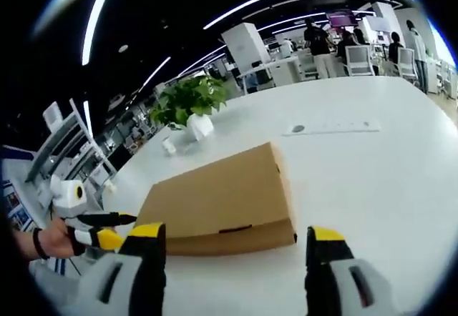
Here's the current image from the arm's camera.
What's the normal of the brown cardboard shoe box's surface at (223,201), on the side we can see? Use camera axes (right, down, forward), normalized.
x=-0.44, y=-0.75, z=-0.49
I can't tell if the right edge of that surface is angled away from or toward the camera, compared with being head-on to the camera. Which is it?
toward the camera
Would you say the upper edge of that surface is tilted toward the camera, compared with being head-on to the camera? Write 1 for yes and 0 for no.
0
